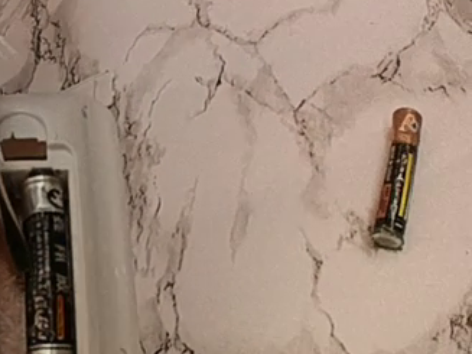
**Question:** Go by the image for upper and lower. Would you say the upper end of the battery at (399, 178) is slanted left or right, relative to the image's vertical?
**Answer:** Right

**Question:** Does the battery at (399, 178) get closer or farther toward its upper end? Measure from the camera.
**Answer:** Farther

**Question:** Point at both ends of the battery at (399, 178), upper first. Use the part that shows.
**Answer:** (409, 108) and (384, 248)

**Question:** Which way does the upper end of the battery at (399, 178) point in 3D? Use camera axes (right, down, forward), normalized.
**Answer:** (0.30, -0.88, 0.37)

